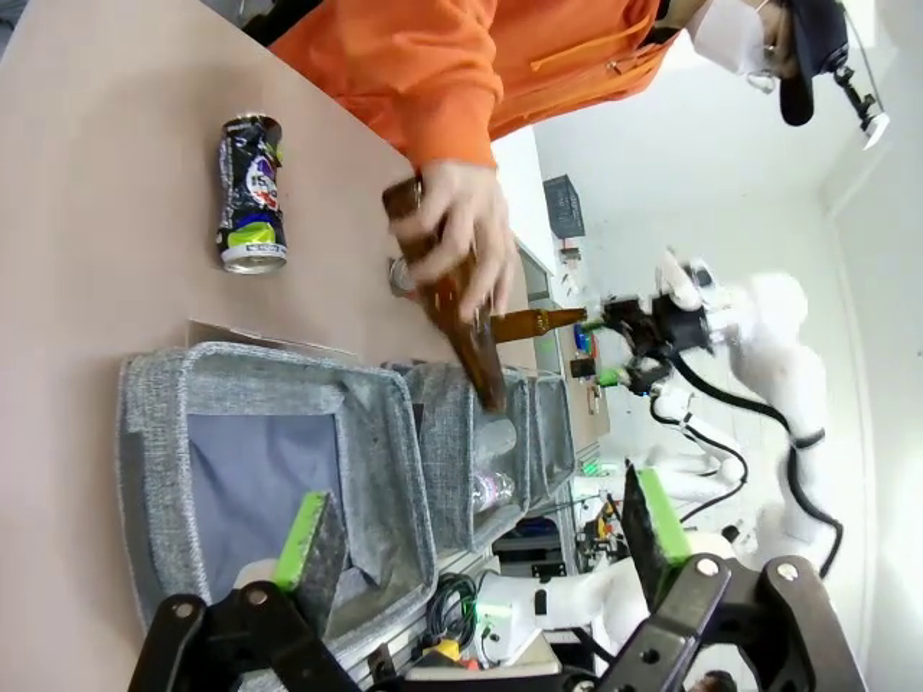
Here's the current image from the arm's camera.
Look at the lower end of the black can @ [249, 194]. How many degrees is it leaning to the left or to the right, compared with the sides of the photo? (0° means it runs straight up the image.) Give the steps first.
Ends: lower [252, 273]; upper [250, 114]
Result: To the right by 1°

